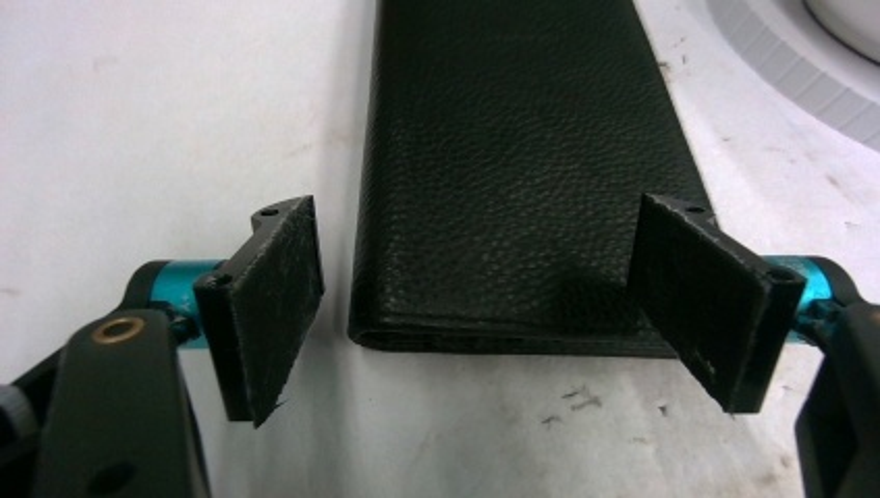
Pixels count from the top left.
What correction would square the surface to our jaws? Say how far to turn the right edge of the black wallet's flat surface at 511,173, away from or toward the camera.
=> Turn it 9° toward the camera.
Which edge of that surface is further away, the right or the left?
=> Right.
